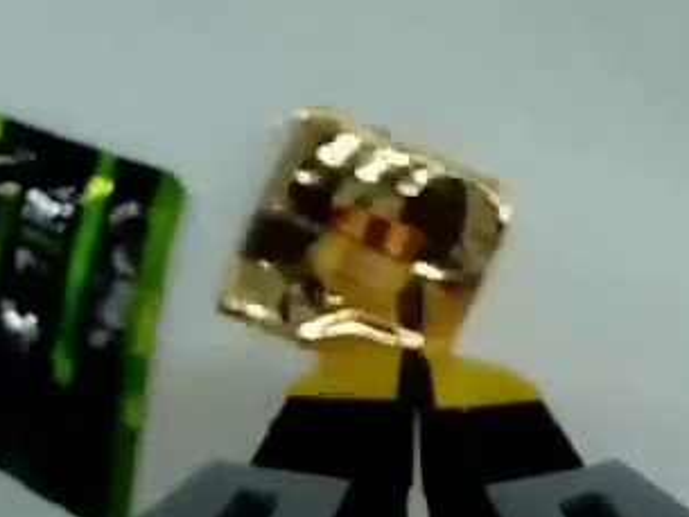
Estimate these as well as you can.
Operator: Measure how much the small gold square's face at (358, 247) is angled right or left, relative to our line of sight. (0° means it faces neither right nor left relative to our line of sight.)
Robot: 1° right.
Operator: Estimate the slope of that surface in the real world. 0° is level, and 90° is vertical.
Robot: 2°.
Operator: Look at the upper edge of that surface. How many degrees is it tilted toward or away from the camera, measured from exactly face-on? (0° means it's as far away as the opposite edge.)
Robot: 3° away.
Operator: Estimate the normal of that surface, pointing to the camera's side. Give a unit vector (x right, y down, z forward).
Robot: [-0.01, -0.02, -1.00]
